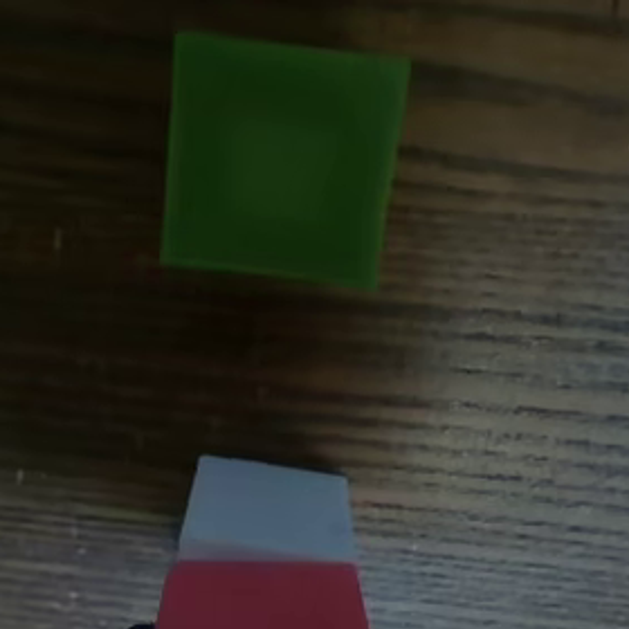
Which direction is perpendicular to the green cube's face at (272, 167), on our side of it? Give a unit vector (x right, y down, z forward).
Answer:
(0.07, 0.20, -0.98)
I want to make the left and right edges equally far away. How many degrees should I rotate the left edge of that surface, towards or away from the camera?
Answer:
turn it away from the camera by 1°
